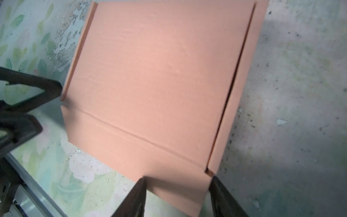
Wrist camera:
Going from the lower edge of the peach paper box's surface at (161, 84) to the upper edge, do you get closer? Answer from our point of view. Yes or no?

No.

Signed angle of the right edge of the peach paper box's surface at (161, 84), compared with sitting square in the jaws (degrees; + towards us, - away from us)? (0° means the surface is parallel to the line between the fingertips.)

19

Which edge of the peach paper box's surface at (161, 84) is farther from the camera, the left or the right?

Left.

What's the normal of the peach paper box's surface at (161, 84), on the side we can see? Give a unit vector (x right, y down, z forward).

[-0.34, -0.16, -0.93]

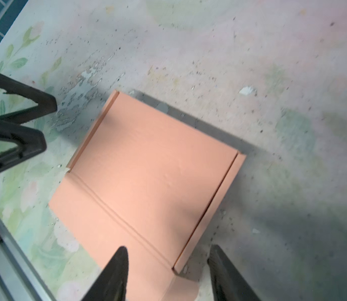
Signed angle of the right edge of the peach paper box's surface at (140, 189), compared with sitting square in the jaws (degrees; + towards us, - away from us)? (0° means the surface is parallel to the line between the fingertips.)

18

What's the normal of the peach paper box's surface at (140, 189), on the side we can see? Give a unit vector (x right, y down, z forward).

[-0.26, -0.29, -0.92]

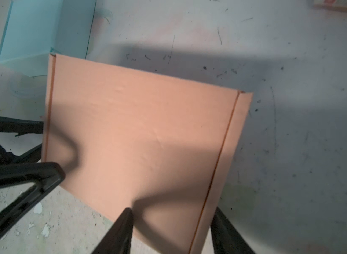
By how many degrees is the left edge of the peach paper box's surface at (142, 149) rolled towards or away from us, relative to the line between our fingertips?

Away by 22 deg.

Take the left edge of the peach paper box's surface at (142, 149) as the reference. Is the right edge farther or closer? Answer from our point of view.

Closer.

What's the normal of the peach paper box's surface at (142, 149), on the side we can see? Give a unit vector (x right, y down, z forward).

[-0.34, 0.02, -0.94]

